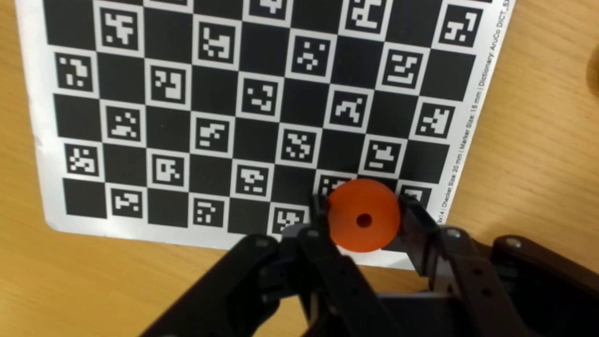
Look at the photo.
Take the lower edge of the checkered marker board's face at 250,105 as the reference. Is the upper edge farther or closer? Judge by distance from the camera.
Closer
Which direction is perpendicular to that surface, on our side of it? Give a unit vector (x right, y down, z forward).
[0.00, 0.33, -0.94]
